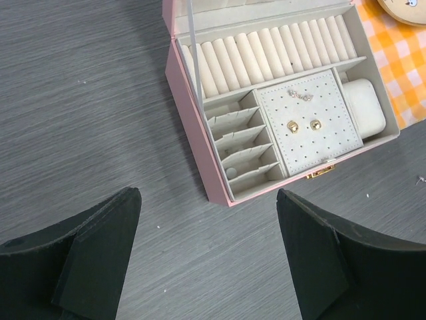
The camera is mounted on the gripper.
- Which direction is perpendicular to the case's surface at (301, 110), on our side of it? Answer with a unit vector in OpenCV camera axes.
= [0.23, -0.19, -0.96]
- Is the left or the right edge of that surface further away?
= The right edge
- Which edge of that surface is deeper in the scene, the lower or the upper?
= The upper edge
